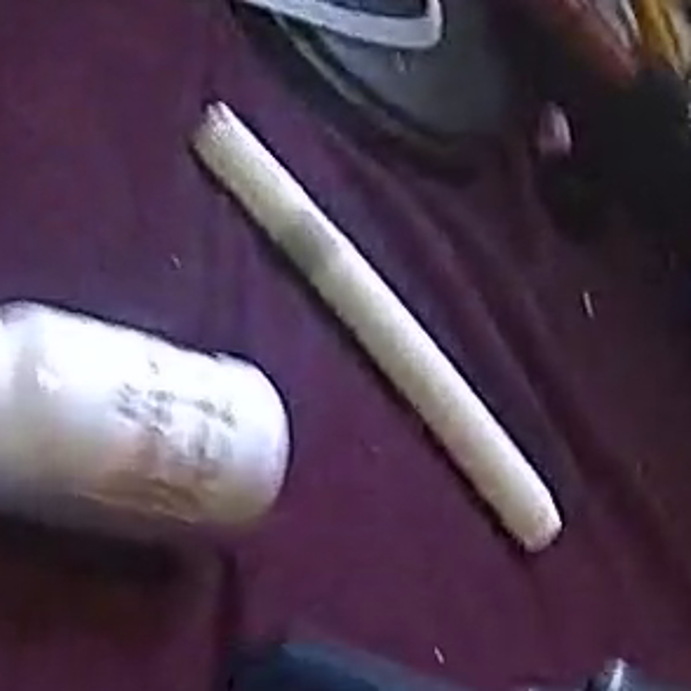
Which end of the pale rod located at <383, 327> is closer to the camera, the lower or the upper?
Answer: The upper end.
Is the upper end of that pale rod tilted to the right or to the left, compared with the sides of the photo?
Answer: To the left.
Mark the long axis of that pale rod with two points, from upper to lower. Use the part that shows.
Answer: <199, 117> and <549, 547>
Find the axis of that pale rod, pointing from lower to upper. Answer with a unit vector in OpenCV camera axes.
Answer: x=-0.67, y=-0.73, z=-0.16
